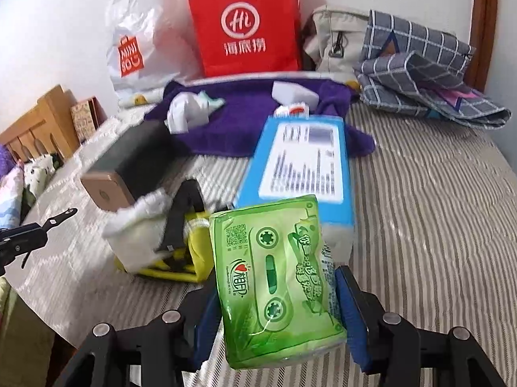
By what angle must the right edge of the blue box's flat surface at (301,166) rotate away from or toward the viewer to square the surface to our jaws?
turn it away from the viewer by 4°

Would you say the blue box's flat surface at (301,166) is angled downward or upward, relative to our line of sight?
up

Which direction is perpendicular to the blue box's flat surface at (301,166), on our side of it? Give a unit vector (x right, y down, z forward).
x=-0.13, y=-0.70, z=-0.70

